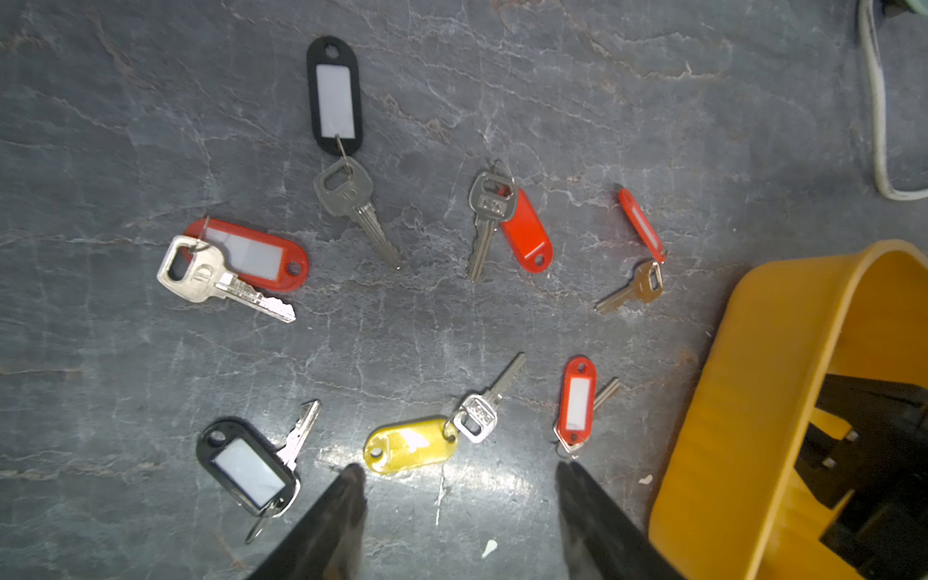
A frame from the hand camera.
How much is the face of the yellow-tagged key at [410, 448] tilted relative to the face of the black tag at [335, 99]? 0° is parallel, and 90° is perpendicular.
2 degrees
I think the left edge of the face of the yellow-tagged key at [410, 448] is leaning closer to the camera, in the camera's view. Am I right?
yes
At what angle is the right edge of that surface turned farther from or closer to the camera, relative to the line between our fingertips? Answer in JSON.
{"direction": "farther", "degrees": 15}
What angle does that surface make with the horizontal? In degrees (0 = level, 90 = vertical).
2 degrees
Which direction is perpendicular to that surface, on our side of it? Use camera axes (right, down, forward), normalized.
x=0.27, y=0.05, z=-0.96
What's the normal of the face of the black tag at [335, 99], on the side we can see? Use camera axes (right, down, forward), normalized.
x=0.30, y=0.02, z=-0.95
